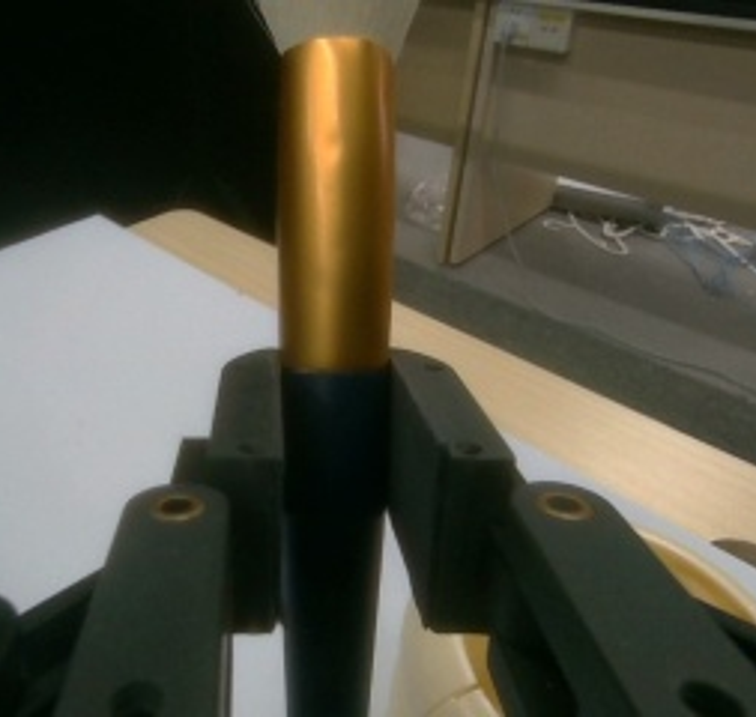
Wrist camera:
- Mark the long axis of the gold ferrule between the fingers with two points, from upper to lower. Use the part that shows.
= 342,37 and 330,369
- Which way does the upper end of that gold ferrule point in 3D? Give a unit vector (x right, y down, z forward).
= (0.04, -1.00, -0.02)
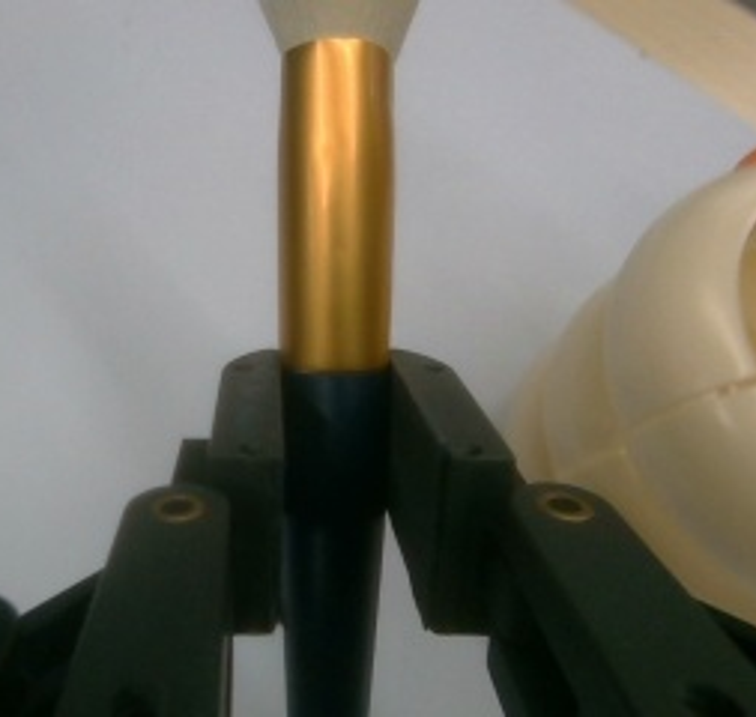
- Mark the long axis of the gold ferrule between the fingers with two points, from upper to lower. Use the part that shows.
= 340,39 and 333,372
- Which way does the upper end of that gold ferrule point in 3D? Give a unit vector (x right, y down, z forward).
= (0.03, -0.99, -0.13)
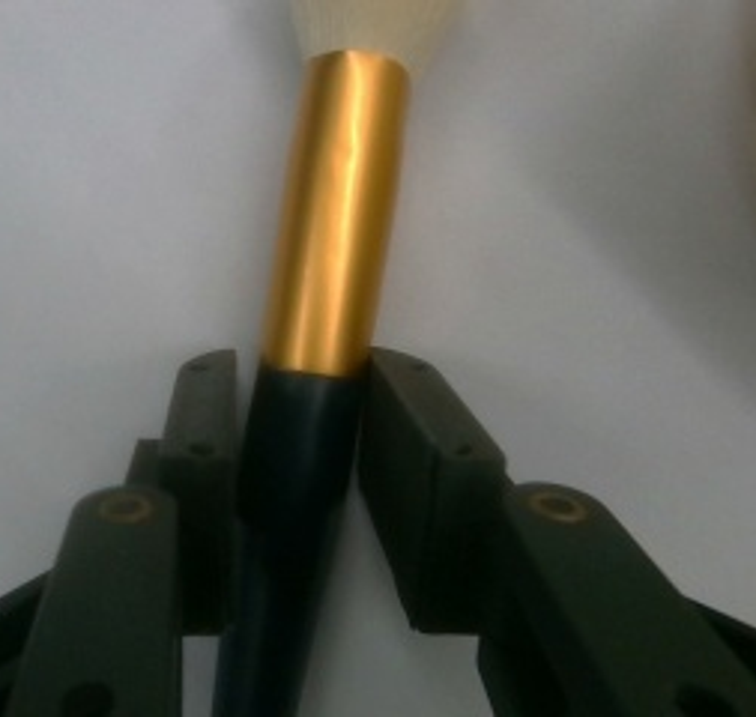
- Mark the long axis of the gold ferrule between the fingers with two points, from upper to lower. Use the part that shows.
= 360,53 and 312,374
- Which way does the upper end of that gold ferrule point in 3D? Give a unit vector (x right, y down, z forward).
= (0.15, -0.99, -0.05)
